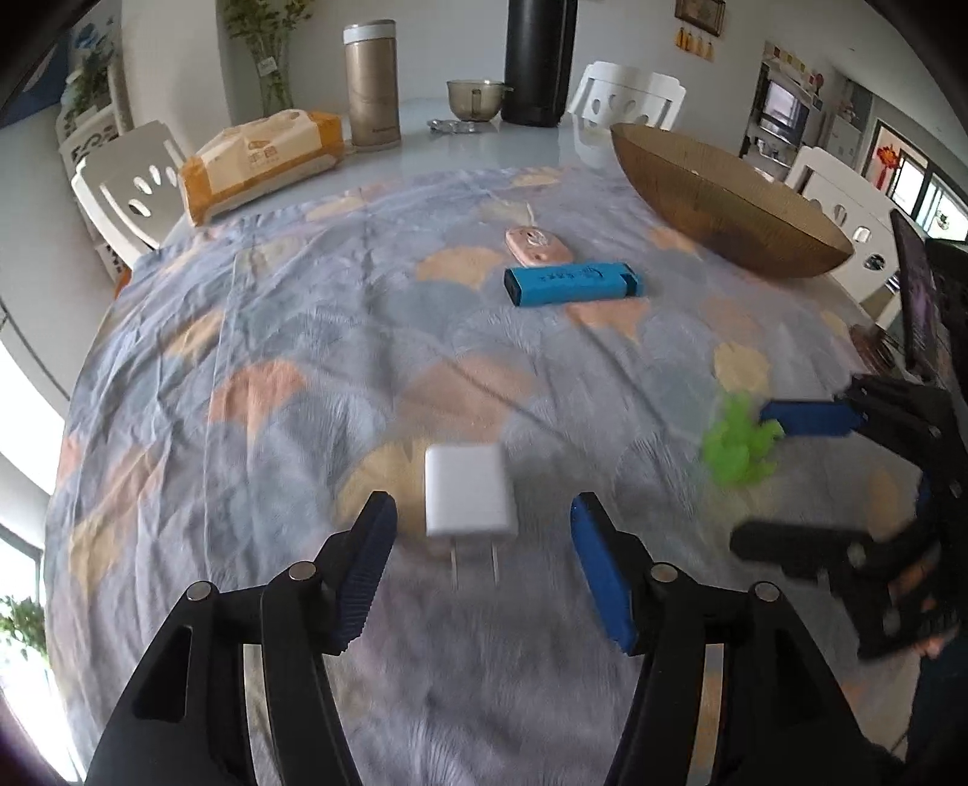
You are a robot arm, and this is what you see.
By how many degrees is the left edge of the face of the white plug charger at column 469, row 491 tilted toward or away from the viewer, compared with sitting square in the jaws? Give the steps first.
Normal (right, down, forward): [0.04, -0.66, -0.75]
Line between the fingertips: [1.00, 0.01, 0.03]
Result: 1 degree toward the viewer.
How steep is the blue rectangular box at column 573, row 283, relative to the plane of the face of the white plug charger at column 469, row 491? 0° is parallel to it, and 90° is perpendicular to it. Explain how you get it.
Ends: right column 641, row 277; left column 505, row 293
Axis, left to right (right, down, forward): [0.96, -0.22, 0.18]
Other normal: [0.04, -0.66, -0.75]
Result: 3 degrees.
